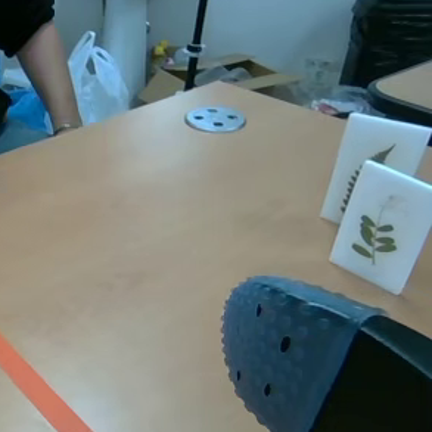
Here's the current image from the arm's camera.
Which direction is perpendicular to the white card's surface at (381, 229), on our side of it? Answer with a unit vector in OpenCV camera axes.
(-0.61, 0.29, -0.74)
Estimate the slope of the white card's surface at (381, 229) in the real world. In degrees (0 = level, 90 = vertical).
88°
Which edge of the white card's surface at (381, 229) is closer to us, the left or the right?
right
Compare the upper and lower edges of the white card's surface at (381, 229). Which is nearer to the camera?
upper
